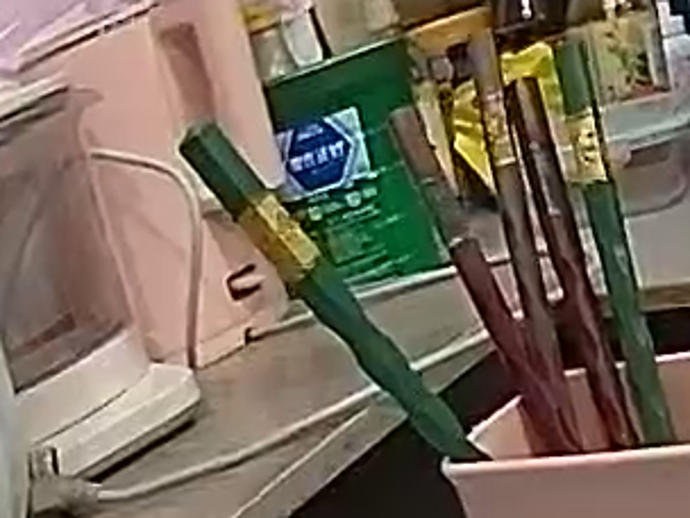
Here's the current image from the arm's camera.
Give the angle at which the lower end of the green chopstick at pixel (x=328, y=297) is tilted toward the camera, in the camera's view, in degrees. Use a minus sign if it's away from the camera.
-13
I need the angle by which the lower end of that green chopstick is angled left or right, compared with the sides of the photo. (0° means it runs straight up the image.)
right by 40°
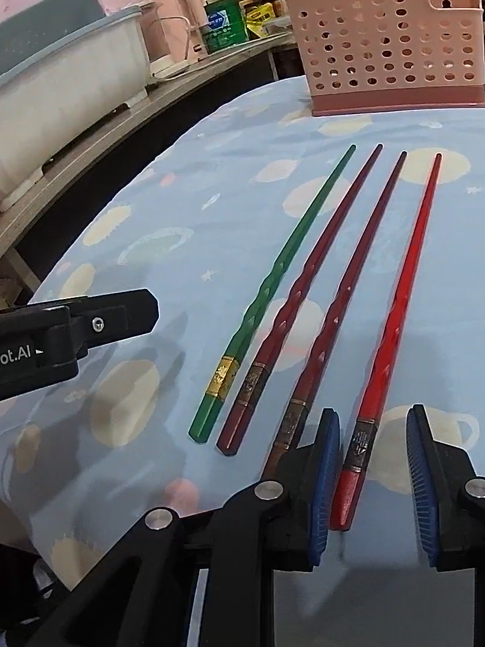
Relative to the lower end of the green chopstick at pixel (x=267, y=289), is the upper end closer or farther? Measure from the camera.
farther
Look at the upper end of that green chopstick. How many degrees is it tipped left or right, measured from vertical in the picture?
right by 28°
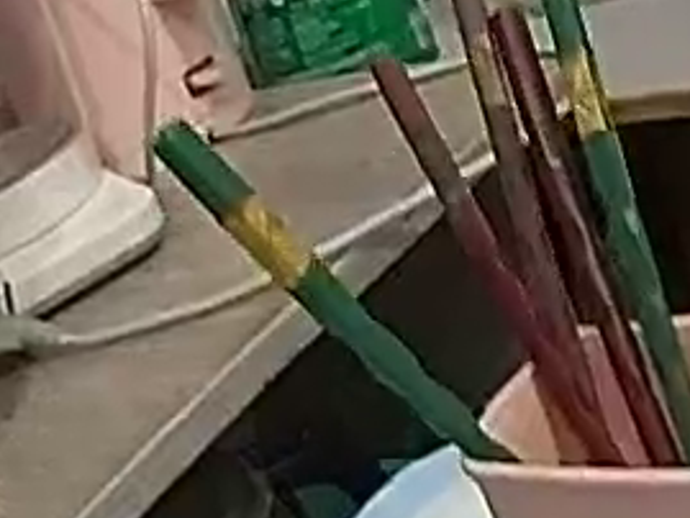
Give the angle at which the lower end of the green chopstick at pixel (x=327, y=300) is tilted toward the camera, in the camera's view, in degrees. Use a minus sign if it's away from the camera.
-22
